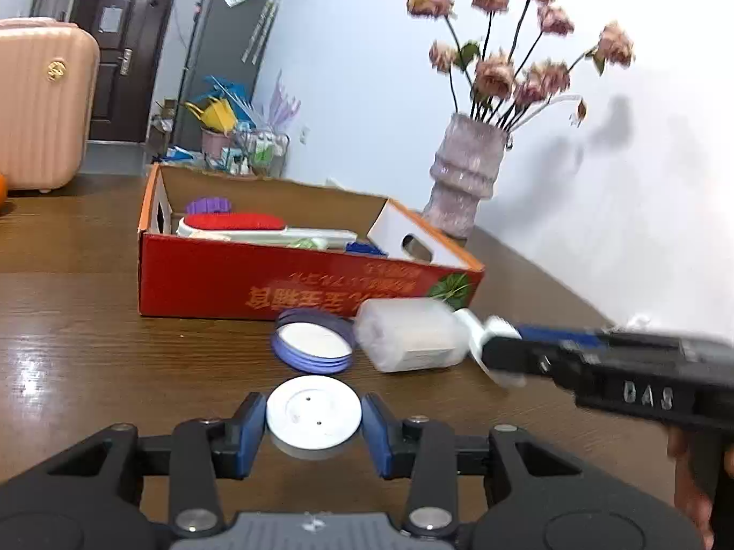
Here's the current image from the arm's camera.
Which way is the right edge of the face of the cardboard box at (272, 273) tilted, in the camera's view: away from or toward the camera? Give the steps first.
Normal (right, down, forward): (0.40, 0.50, -0.76)
Result: Away.
